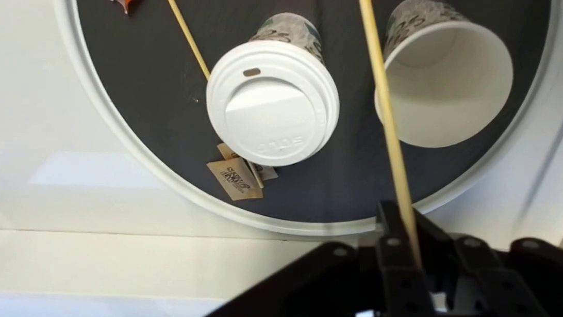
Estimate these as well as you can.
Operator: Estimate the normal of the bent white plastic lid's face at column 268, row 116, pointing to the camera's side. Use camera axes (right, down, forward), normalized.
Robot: x=-0.09, y=0.56, z=-0.82
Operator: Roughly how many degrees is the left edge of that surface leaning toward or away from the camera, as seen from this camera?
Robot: 8° away
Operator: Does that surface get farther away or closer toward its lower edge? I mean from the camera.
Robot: farther away
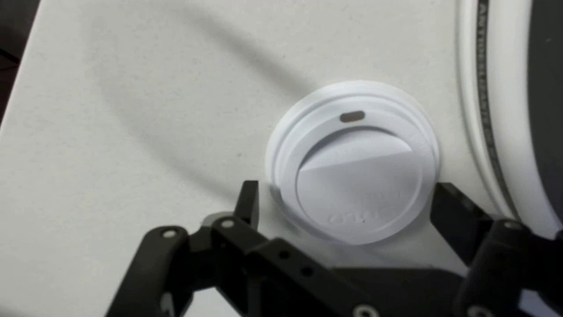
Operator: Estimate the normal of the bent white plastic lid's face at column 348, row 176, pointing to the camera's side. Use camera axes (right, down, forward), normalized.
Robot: x=0.00, y=0.41, z=-0.91
